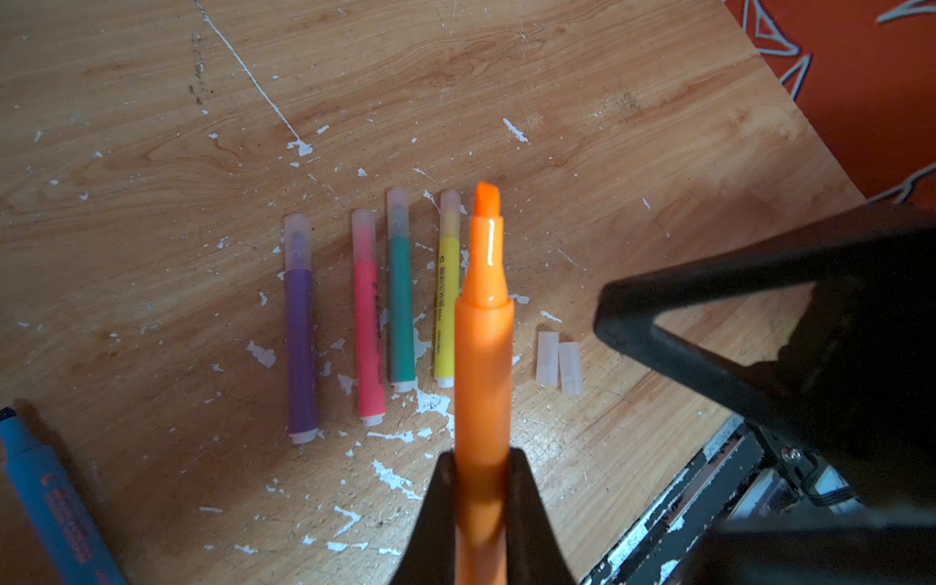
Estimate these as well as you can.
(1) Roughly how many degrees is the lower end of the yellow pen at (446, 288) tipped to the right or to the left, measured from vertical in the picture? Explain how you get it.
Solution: Ends: lower (442, 387); upper (451, 189)
Result: to the left by 3 degrees
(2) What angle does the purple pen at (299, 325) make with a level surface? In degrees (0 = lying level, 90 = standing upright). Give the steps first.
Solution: Ends: lower (304, 442); upper (296, 214)
Axis, upper to lower (right, down, forward): (0.15, 0.97, -0.19)
Up: (0.22, -0.22, -0.95)
Result: 0 degrees
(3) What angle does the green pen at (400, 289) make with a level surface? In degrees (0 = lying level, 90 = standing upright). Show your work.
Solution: Ends: lower (403, 392); upper (397, 187)
Axis, upper to lower (right, down, forward): (0.08, 0.98, -0.20)
Up: (0.22, -0.22, -0.95)
Result: 0 degrees
